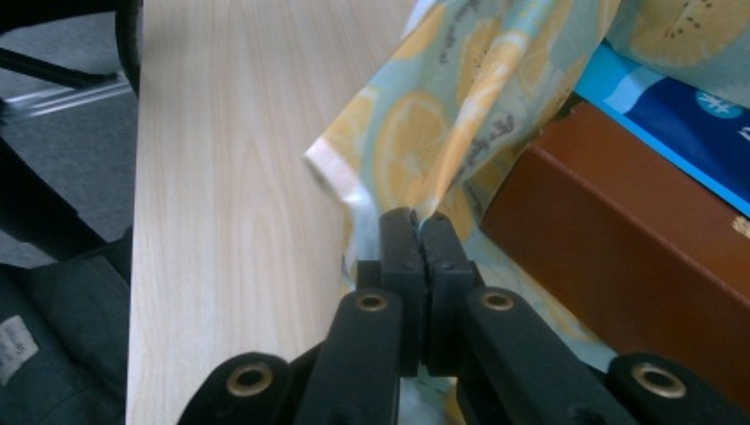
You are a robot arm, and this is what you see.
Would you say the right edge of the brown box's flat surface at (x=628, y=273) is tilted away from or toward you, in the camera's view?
toward

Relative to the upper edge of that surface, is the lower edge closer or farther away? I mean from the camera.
farther away

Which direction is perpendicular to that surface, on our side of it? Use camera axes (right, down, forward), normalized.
x=-0.75, y=0.46, z=-0.48

